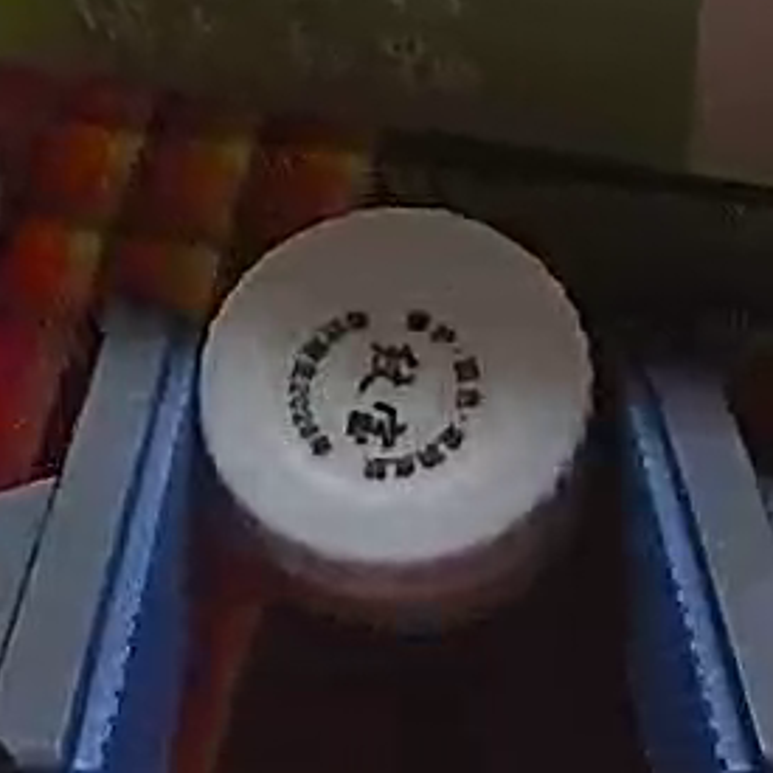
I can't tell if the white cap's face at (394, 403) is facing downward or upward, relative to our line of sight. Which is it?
upward
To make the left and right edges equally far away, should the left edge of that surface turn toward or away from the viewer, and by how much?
turn it 5 deg toward the viewer
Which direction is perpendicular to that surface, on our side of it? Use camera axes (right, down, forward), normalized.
[-0.09, -0.37, -0.93]
